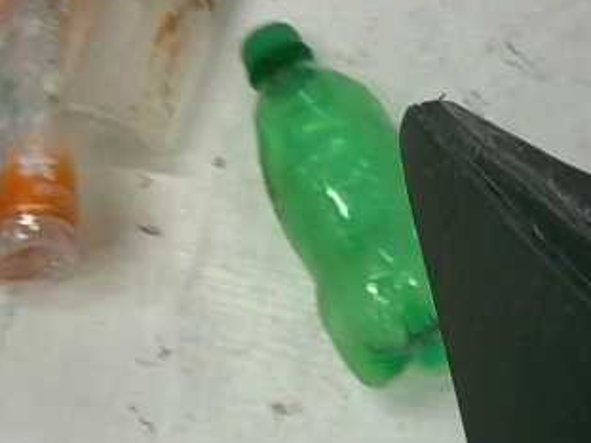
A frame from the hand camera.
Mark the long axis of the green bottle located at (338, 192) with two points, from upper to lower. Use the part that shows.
(274, 21) and (410, 381)
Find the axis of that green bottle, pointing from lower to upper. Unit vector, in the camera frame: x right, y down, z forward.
[-0.27, -0.83, 0.49]
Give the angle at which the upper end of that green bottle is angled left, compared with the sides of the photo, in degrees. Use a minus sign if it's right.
21
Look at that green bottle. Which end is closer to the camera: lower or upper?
lower
